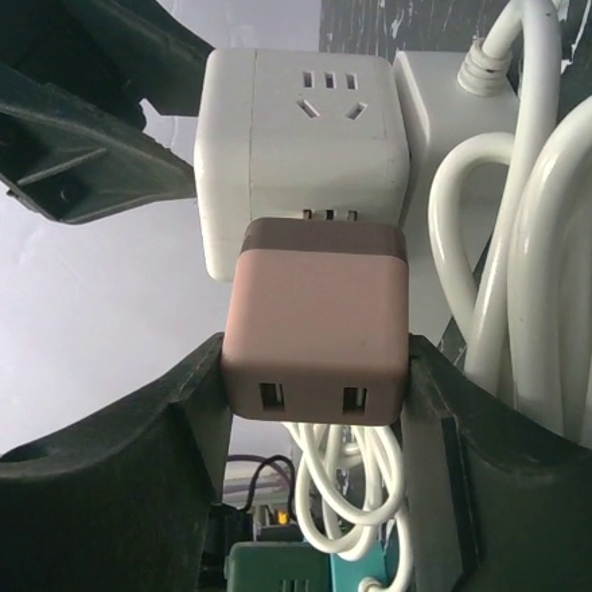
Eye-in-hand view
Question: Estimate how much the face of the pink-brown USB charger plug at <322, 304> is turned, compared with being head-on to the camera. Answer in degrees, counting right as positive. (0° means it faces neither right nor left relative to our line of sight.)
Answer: 0

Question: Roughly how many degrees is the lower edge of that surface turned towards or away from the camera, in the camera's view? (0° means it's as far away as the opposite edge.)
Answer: Towards by 34 degrees

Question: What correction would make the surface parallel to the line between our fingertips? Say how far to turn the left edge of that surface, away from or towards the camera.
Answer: Turn it away from the camera by 2 degrees

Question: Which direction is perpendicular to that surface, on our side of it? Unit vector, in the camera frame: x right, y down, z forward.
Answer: (-0.04, -0.56, -0.82)

